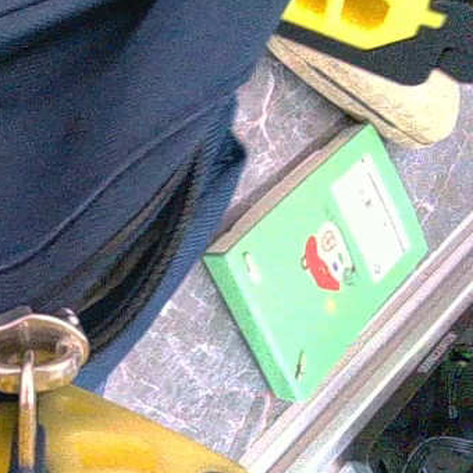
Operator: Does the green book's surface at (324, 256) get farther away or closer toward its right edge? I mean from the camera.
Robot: Farther away
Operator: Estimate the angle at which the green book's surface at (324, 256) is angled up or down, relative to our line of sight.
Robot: 4 degrees up
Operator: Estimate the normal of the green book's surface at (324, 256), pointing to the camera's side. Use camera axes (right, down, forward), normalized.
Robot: x=0.71, y=-0.06, z=-0.70
